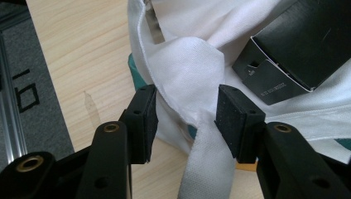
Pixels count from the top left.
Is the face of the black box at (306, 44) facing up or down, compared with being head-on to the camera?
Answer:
Up.
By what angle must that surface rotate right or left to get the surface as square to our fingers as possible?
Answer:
Turn it right by 6 deg.
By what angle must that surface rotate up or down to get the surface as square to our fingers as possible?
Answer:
Turn it down by 29 deg.
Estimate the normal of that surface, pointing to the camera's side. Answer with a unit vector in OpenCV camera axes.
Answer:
(-0.08, -0.21, -0.97)
